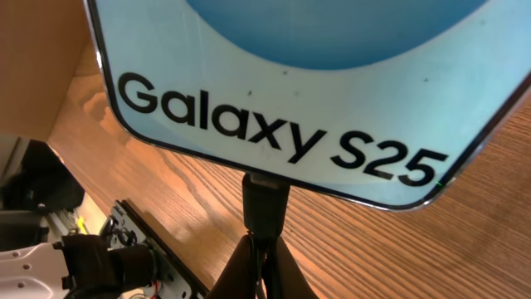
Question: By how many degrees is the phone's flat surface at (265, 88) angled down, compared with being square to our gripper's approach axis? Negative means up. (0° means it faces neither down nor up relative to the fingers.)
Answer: 10

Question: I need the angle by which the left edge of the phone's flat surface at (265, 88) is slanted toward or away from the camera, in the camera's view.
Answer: 11 degrees away from the camera

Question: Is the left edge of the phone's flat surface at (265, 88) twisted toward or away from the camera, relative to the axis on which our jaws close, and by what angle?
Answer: 10 degrees away from the camera

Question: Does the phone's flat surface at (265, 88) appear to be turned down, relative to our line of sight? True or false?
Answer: true

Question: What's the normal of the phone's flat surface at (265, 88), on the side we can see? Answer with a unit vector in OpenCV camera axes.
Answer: (-0.18, 0.55, -0.81)

